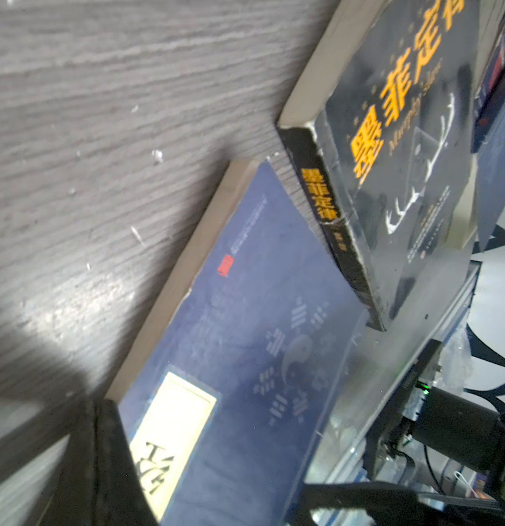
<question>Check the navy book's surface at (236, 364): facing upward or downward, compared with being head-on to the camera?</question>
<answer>Downward.</answer>
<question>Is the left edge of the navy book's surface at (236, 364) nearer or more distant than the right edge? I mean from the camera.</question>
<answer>Nearer.</answer>
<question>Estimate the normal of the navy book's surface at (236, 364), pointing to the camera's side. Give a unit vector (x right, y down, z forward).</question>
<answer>[0.80, 0.17, -0.58]</answer>
